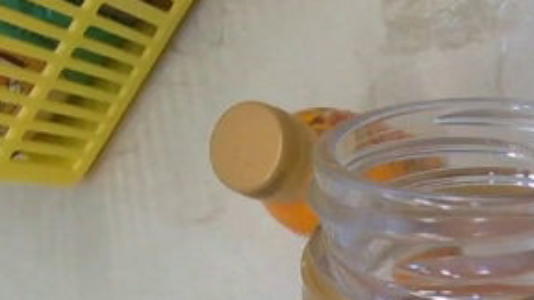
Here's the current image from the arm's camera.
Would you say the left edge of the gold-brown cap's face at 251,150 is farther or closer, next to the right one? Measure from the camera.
farther
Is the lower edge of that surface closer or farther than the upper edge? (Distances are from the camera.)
closer
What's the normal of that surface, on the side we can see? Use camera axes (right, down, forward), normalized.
(-0.59, -0.19, -0.78)
